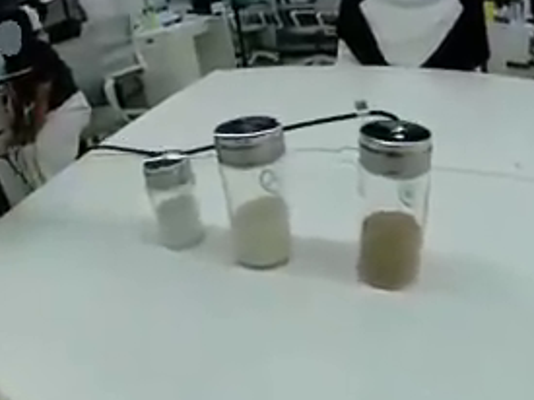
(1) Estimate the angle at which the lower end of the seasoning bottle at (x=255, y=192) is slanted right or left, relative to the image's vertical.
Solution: 7° right.
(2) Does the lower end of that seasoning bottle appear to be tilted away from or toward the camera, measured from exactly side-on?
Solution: Away from the camera.
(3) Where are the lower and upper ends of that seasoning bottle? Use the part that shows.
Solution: (x=264, y=267) and (x=246, y=117)
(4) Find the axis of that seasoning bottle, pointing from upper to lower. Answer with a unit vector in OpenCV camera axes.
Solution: [0.09, 0.88, 0.47]
